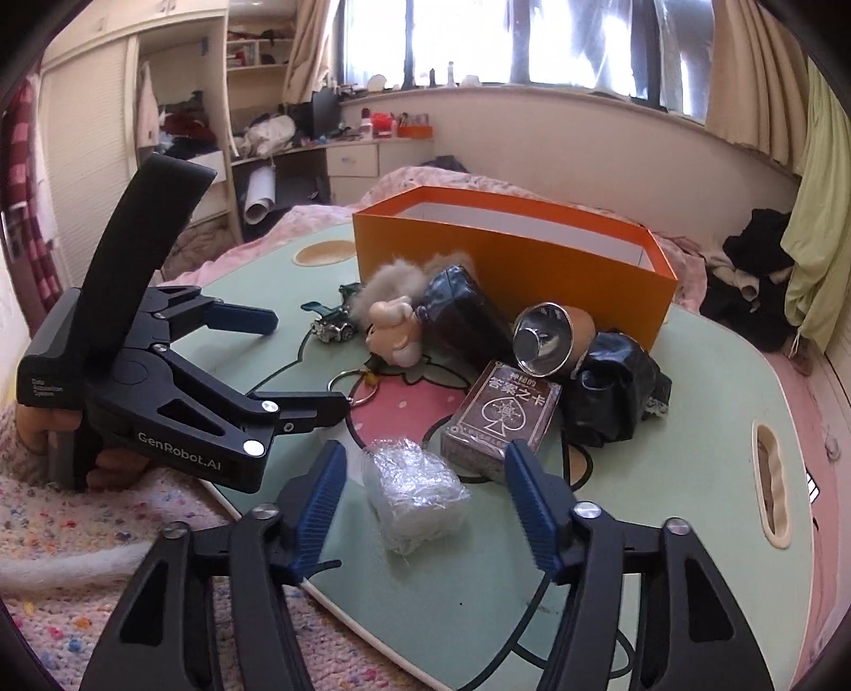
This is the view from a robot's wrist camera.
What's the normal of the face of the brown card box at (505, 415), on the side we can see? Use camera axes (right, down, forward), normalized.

[-0.05, -0.74, -0.68]

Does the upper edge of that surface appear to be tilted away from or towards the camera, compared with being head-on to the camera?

away

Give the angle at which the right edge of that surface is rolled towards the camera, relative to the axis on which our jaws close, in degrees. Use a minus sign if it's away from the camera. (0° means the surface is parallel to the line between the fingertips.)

3

